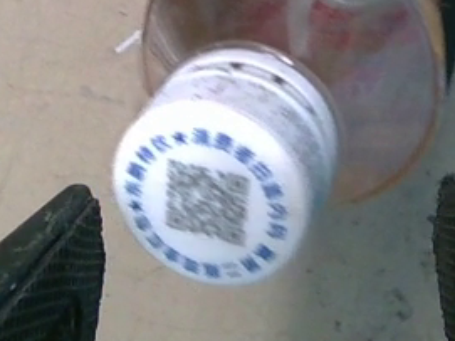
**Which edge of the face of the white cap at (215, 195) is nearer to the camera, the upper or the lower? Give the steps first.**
Normal (right, down, forward): x=-0.29, y=0.48, z=-0.82
Result: Upper

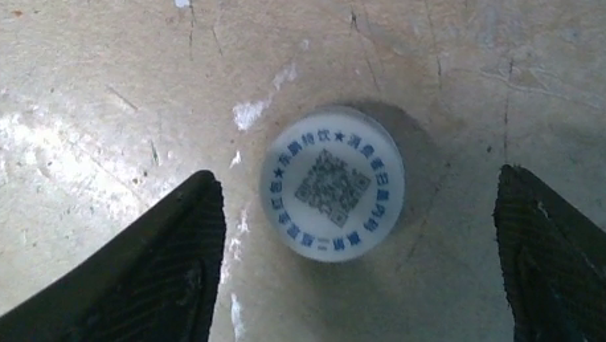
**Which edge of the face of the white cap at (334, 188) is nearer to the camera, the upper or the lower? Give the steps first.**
Normal (right, down, forward): x=-0.11, y=0.16, z=-0.98
Result: Upper

